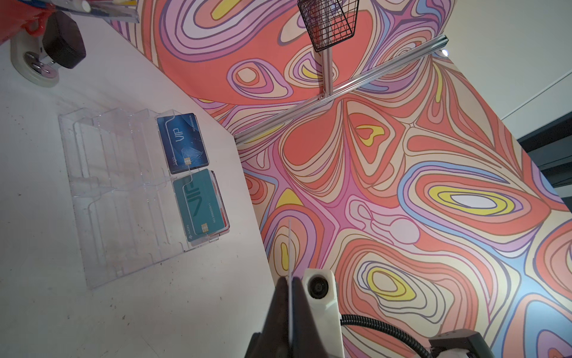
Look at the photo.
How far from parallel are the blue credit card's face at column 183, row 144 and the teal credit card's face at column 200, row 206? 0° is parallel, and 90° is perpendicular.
19°
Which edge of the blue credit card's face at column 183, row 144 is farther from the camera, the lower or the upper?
Upper
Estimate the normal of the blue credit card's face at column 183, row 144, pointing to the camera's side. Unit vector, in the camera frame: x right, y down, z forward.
(0.31, -0.28, -0.91)
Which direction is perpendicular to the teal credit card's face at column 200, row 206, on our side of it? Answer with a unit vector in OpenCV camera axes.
(0.00, -0.20, -0.98)
